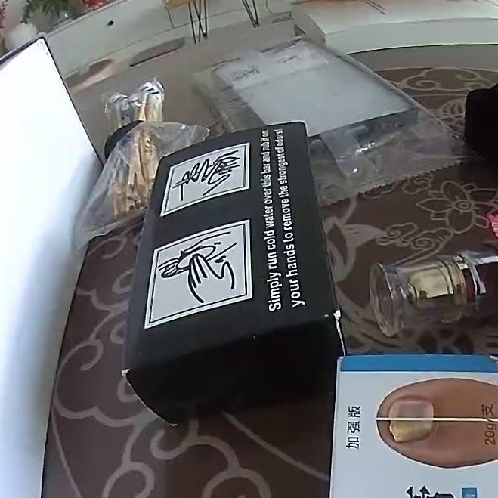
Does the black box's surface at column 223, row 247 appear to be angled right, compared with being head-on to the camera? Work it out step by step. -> Normal (right, down, forward): x=-0.26, y=-0.70, z=-0.66
Result: No
